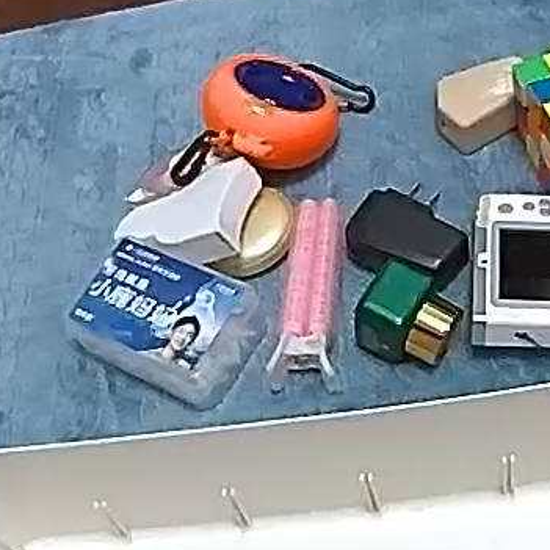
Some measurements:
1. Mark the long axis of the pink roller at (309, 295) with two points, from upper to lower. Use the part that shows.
(321, 198) and (298, 392)
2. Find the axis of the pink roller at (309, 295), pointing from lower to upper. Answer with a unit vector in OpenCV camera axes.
(0.12, -0.83, 0.55)
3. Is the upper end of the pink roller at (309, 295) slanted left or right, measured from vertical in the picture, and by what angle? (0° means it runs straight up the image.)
right by 7 degrees
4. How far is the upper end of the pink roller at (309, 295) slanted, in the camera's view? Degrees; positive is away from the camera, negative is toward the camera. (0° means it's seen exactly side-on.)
33
